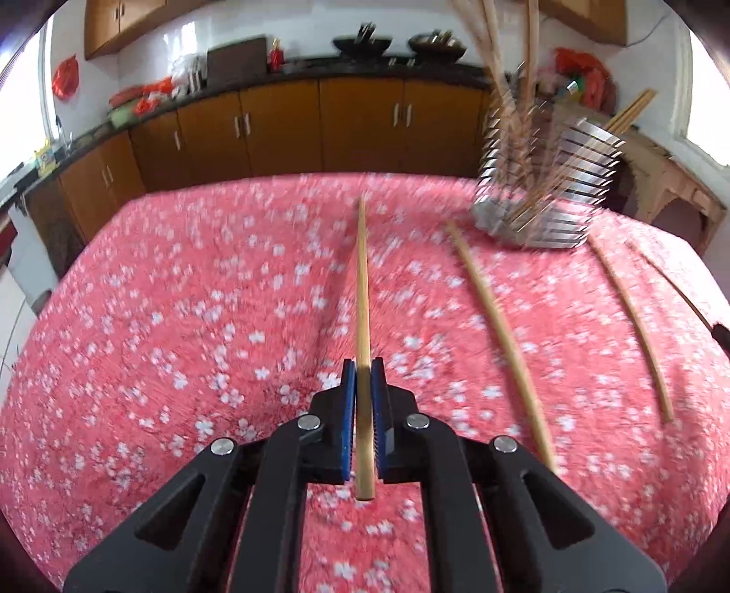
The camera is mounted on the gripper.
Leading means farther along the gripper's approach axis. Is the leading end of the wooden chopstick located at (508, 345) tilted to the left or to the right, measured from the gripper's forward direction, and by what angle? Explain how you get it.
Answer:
Ends: upper (446, 222); lower (553, 472)
Axis, lower to upper (right, down, forward): (-0.09, -0.72, 0.68)
Fingers: (-0.01, -0.27, 0.96)
Result: Left by 6 degrees.
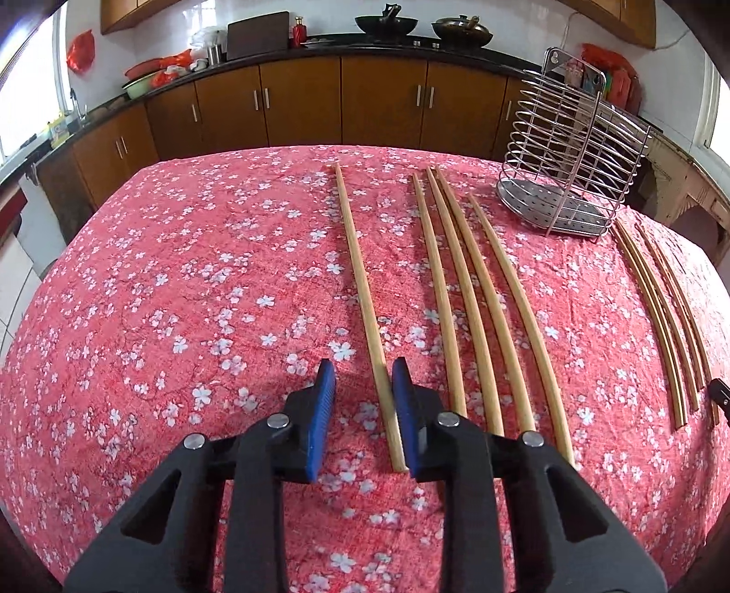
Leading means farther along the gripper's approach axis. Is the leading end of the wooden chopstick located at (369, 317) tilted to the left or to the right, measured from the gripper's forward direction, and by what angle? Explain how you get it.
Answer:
Ends: upper (336, 162); lower (401, 472)
Axis, lower to upper (right, down, forward): (-0.16, -0.77, 0.62)
Fingers: (-0.01, -0.27, 0.96)
Result: Left by 11 degrees.
